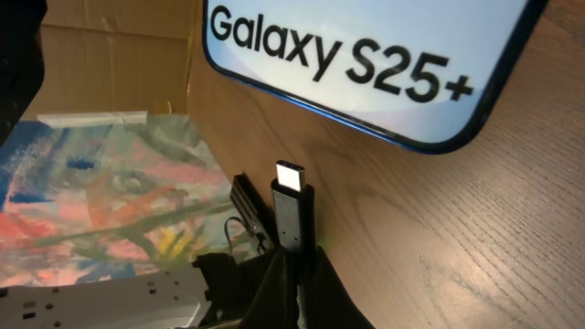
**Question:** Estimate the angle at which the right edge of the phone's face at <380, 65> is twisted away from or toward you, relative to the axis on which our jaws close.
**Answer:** 37 deg toward.

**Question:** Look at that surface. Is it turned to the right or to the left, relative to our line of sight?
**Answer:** Left.

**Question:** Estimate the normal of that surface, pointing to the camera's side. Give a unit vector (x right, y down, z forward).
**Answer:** (-0.60, 0.22, -0.77)

